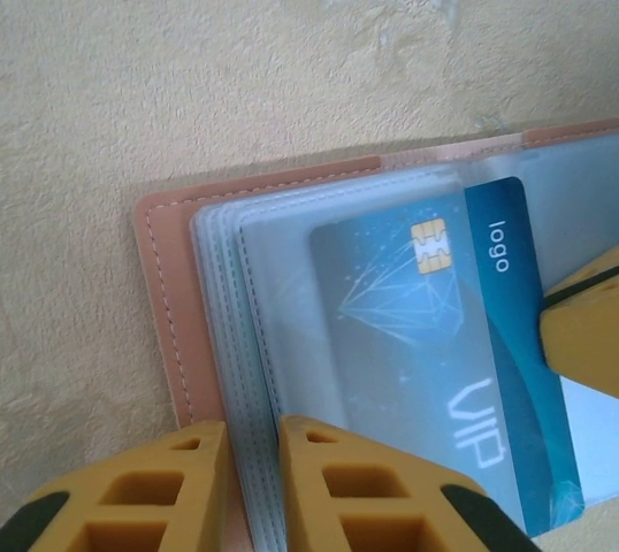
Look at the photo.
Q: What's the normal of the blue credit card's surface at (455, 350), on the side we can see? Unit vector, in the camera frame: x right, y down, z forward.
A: [0.34, 0.04, -0.94]
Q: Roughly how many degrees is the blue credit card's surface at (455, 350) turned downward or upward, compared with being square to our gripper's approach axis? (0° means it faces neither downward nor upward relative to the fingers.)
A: Upward by 24 deg.
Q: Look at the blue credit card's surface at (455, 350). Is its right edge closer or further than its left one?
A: Further.
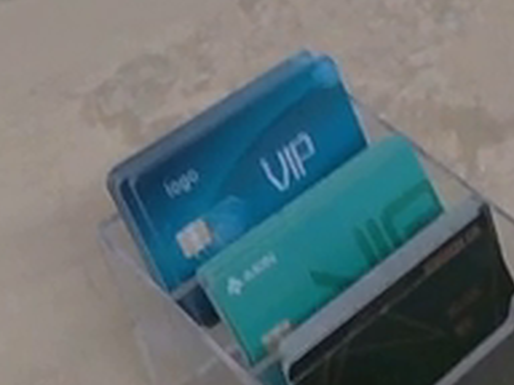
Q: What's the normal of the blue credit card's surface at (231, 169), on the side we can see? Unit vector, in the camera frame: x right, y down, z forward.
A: [0.54, 0.00, -0.84]
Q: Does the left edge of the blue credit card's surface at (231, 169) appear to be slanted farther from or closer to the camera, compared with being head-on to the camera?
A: Closer to the camera.
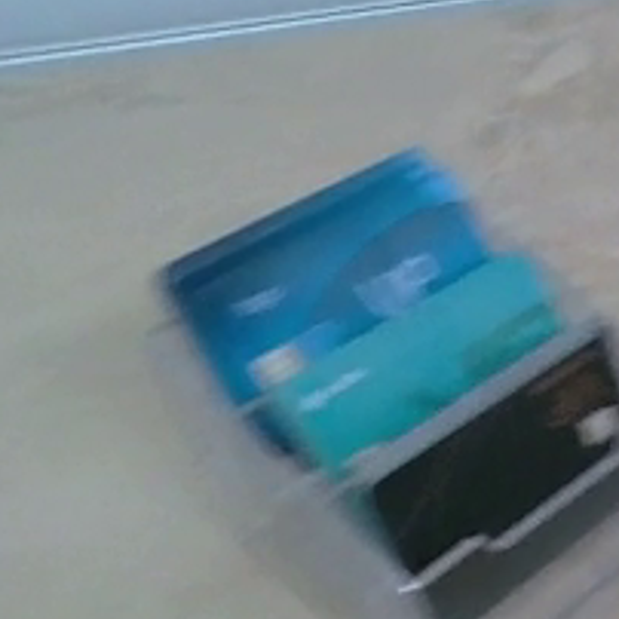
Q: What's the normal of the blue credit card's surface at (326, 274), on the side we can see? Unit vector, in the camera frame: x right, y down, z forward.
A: [0.32, -0.22, -0.92]
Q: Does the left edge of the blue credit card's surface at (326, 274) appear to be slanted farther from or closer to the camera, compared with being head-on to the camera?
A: Closer to the camera.
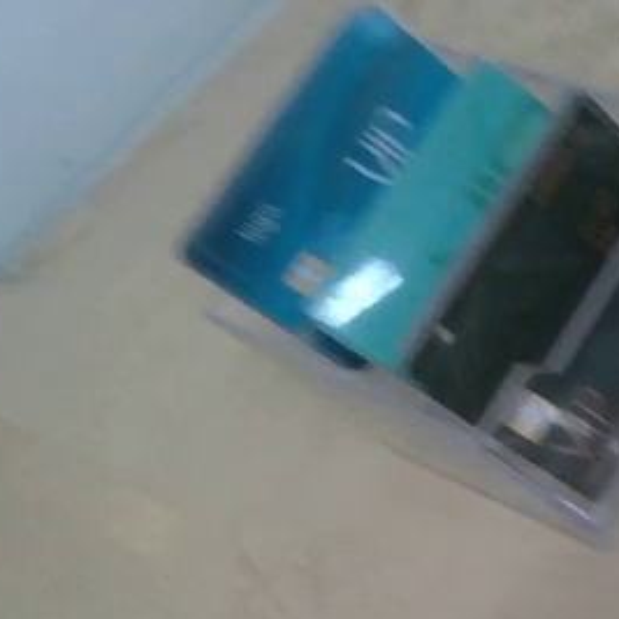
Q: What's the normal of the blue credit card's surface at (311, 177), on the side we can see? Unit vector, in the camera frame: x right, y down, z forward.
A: [0.07, -0.15, -0.99]
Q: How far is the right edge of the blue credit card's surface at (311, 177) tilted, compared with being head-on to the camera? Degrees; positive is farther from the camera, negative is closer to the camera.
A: 5
